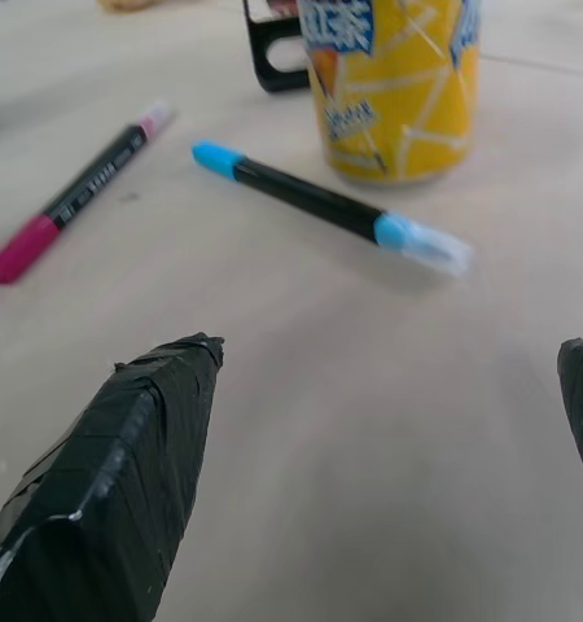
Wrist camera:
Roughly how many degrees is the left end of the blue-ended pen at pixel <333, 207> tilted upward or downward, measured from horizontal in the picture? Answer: up by 23°
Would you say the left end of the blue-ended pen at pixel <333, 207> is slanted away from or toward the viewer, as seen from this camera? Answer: away
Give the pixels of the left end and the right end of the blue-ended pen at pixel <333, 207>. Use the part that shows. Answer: <192, 147> and <468, 264>
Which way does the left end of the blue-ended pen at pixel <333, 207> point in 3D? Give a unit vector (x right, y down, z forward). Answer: (-0.68, -0.42, 0.60)
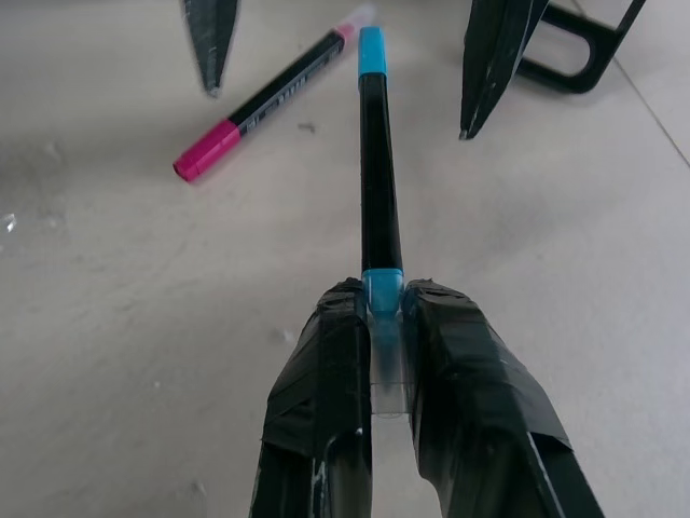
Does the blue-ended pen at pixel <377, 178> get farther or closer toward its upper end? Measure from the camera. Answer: farther
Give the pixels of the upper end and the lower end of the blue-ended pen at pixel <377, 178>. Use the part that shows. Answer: <368, 27> and <385, 315>
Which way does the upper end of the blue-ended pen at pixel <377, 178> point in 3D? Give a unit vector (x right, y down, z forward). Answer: (-0.01, -0.87, 0.50)
